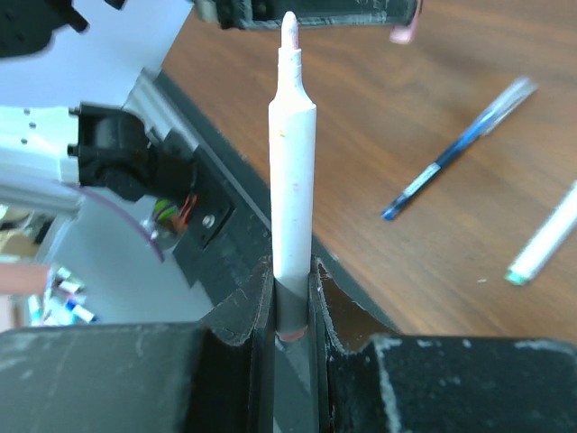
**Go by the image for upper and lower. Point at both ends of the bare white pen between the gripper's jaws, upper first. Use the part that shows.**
(291, 12) and (293, 340)

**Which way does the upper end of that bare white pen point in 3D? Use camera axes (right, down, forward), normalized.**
[-0.01, -0.87, -0.48]

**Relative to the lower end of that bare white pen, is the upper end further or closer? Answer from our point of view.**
Closer

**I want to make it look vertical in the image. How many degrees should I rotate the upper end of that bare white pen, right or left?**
0 degrees

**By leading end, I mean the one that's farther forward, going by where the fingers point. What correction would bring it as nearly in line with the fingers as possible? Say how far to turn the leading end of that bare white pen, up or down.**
Turn it down by 70 degrees

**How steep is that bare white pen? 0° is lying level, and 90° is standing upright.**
34 degrees

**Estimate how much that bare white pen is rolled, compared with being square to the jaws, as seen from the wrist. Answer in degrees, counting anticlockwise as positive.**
0

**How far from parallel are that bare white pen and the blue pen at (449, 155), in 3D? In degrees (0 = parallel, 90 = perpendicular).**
42 degrees

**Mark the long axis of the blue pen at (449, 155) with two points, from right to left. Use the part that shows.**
(530, 80) and (383, 217)

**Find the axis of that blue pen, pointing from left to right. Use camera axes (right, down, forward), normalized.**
[0.65, -0.68, -0.33]

